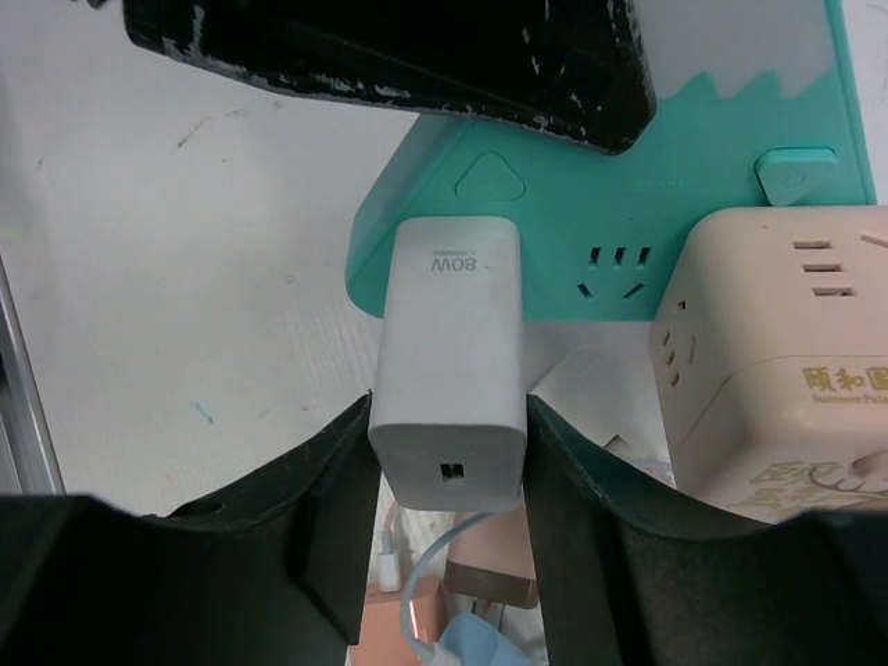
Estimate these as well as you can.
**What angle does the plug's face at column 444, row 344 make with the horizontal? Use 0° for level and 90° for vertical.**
22 degrees

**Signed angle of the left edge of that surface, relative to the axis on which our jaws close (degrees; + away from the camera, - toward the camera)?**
3

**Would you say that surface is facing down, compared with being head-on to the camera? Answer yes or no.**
no

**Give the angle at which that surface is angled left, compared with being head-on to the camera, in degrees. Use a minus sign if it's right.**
5

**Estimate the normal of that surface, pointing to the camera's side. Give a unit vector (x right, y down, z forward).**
x=-0.07, y=-0.46, z=-0.88

